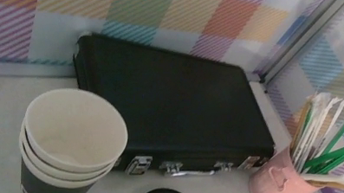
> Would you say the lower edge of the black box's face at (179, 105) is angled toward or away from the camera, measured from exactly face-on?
Toward the camera.
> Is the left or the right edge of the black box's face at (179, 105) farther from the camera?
The right edge.
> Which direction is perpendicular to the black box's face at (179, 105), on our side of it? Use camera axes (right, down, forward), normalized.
x=0.40, y=-0.61, z=-0.68
